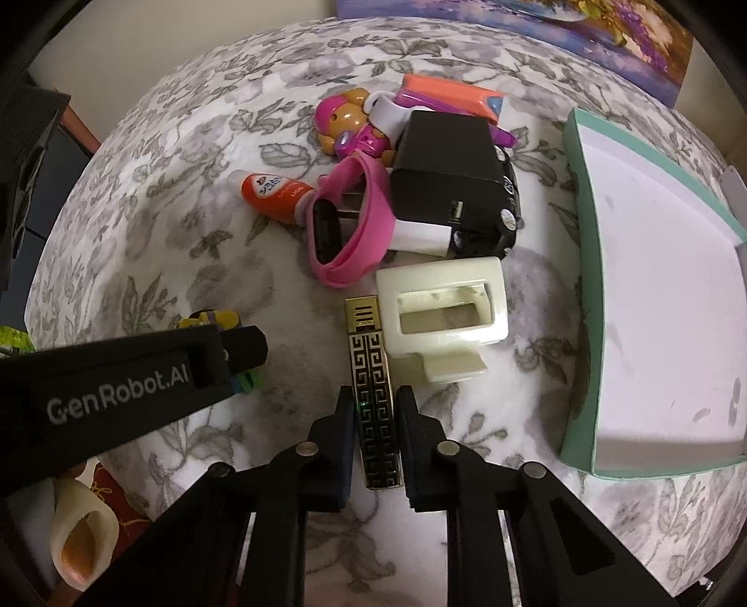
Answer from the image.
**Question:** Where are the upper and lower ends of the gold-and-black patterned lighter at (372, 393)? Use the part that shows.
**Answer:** (361, 296) and (383, 489)

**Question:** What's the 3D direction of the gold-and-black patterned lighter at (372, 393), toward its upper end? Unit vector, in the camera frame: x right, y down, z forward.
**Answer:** (-0.11, -0.95, 0.30)

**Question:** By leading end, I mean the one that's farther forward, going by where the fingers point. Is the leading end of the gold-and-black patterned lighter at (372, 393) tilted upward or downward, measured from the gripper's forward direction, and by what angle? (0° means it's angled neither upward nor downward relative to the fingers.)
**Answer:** upward by 61°

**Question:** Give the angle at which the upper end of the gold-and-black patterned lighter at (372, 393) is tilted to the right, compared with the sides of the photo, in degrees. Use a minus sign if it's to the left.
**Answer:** -7

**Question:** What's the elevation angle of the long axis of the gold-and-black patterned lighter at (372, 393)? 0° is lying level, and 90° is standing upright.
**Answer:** 1°

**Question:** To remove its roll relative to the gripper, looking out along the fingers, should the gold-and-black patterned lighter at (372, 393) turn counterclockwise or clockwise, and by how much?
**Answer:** turn it clockwise by 7°

